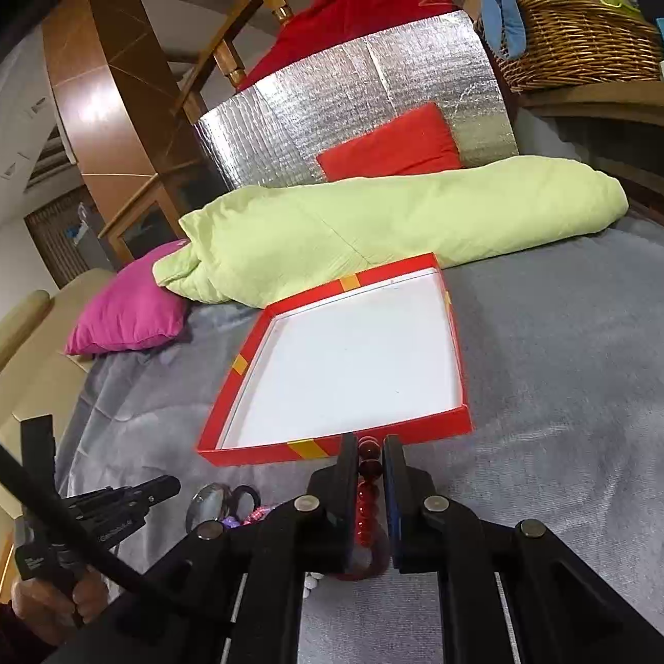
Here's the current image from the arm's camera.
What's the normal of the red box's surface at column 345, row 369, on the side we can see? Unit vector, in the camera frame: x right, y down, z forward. (-0.43, -0.75, -0.49)
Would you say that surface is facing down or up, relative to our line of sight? up
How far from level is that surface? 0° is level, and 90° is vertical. 1°
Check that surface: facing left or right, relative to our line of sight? left
